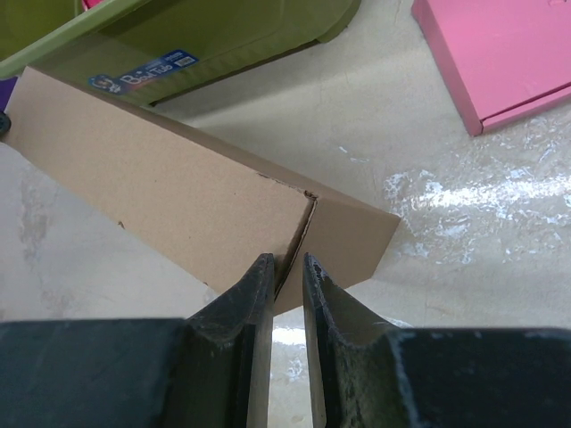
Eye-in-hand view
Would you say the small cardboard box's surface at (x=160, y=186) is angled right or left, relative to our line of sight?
Left.

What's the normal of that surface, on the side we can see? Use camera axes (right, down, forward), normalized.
[-0.46, -0.12, -0.88]

